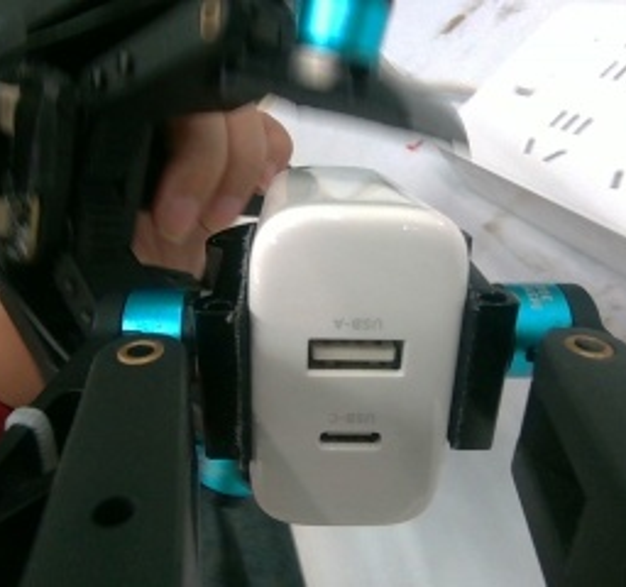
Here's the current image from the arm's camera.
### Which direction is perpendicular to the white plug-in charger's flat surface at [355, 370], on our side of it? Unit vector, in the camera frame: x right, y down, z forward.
(0.04, 0.30, -0.95)

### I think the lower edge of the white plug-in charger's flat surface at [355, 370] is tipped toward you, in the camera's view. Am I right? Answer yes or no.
No.

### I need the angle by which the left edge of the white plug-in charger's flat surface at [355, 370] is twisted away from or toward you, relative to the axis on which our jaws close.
0°.

